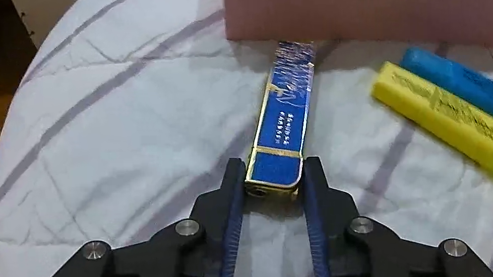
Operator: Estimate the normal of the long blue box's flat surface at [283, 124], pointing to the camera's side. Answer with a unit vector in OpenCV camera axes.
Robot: x=0.02, y=-0.55, z=-0.83
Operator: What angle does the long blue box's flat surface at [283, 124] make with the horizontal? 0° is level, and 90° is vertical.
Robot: 3 deg
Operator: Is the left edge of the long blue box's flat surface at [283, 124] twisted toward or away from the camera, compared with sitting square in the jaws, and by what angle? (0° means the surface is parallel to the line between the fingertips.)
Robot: Toward the camera by 4 deg
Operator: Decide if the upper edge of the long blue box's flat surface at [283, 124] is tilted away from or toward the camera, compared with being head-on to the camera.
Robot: Away from the camera
